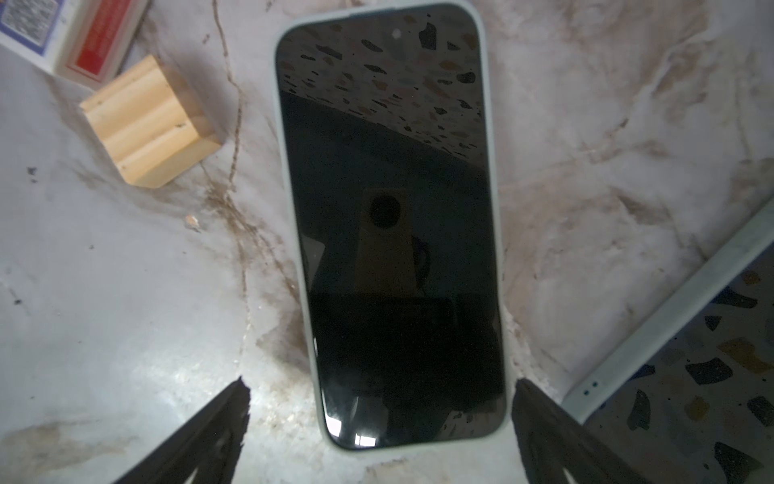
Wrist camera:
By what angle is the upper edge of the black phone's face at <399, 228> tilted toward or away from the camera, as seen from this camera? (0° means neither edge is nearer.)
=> 3° toward
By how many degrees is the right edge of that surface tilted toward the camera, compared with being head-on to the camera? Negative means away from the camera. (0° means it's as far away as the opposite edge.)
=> -4
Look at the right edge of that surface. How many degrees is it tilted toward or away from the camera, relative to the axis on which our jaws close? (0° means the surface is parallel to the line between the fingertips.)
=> 1° toward
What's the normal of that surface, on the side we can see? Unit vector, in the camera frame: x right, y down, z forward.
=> (0.02, 0.09, -1.00)
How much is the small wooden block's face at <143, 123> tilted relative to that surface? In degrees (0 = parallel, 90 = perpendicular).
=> 1°
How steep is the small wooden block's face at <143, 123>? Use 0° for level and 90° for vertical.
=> 1°
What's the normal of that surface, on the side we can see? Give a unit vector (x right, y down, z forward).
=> (0.01, 0.11, -0.99)
